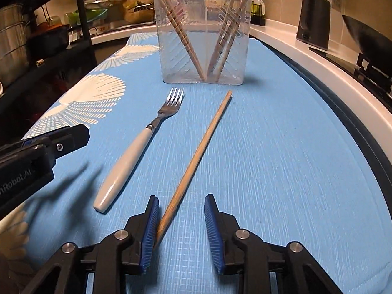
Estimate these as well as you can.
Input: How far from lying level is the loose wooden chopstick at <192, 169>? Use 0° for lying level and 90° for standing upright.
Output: 0°.
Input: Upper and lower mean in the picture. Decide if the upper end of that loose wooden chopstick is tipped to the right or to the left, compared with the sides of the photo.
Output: Right.
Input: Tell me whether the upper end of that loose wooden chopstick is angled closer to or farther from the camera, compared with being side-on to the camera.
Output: Farther.
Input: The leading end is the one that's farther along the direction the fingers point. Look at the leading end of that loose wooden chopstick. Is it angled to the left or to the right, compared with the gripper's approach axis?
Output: Right.
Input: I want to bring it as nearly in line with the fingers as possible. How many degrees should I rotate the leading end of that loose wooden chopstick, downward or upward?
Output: Turn it 33° down.
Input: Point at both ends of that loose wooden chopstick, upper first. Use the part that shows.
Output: <229, 90> and <152, 246>
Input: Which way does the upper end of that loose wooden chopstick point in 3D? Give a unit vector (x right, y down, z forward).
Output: (0.34, -0.64, 0.68)
